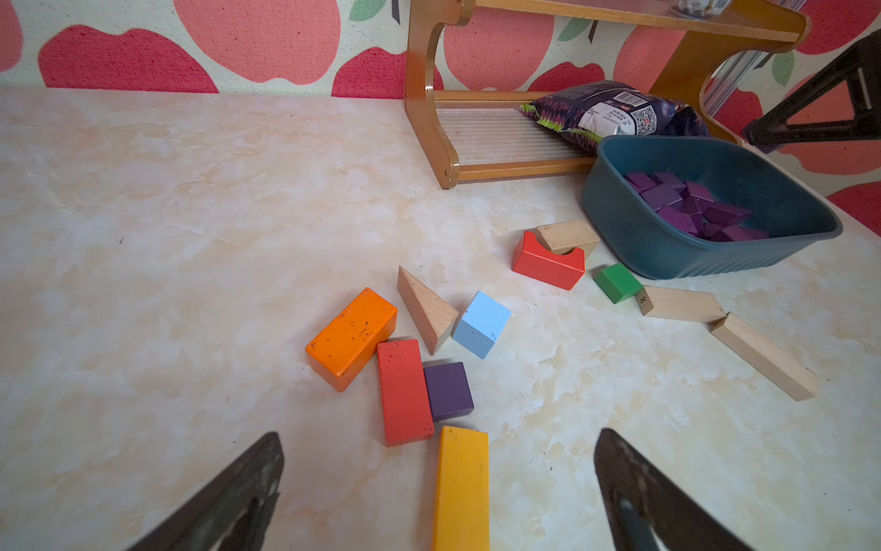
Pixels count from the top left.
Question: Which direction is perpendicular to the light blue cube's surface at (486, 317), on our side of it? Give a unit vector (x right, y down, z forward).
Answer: x=0.16, y=-0.60, z=-0.78

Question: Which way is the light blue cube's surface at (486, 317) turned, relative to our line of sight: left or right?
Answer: right

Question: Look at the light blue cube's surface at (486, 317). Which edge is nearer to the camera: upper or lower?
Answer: lower

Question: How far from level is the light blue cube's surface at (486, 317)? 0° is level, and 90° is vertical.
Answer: 0 degrees

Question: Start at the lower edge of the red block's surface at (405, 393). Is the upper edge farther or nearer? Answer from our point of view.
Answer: farther

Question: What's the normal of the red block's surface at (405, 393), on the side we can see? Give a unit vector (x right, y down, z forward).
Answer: x=0.18, y=-0.59, z=-0.78

